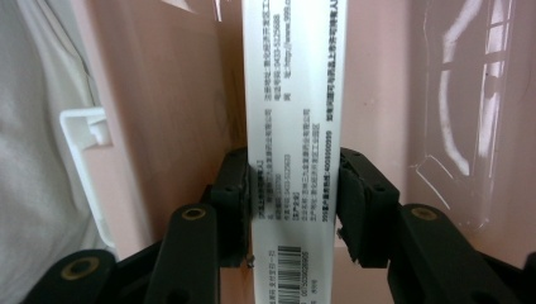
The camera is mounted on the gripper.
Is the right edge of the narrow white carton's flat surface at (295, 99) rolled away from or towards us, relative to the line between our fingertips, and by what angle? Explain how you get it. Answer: Normal (right, down, forward): x=-0.03, y=0.32, z=-0.95
Line between the fingertips: x=1.00, y=0.01, z=0.01
Result: Towards us by 2°
